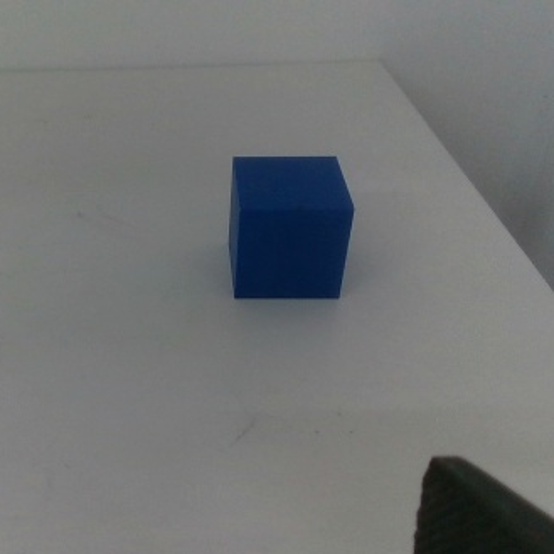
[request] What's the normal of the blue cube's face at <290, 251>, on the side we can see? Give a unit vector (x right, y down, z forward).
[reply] [0.13, 0.58, -0.80]
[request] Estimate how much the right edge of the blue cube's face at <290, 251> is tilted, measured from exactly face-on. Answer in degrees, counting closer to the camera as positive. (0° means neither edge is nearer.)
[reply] -10
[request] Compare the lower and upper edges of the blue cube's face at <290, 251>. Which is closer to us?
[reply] Upper.
